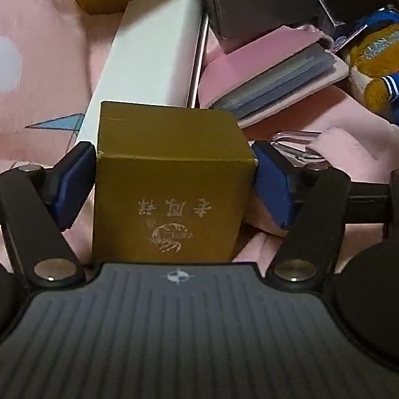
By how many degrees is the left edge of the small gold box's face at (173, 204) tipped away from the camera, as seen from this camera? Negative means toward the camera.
-5

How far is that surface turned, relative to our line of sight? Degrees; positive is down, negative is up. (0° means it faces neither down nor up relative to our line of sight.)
38

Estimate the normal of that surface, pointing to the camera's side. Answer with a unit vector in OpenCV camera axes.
[0.13, 0.60, -0.79]

